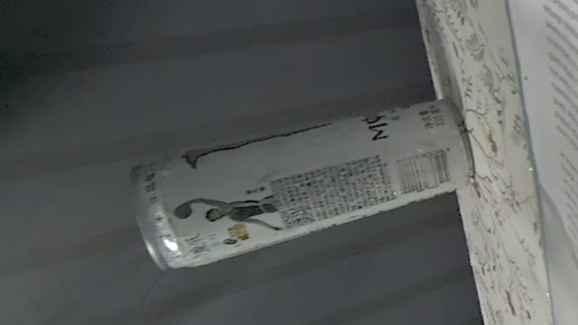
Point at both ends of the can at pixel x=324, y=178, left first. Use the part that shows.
x=140, y=229 and x=466, y=138

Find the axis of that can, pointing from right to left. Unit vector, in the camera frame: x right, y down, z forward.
[-0.96, 0.28, 0.04]

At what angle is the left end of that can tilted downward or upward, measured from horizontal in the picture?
16° down

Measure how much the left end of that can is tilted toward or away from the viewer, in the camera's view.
1° away

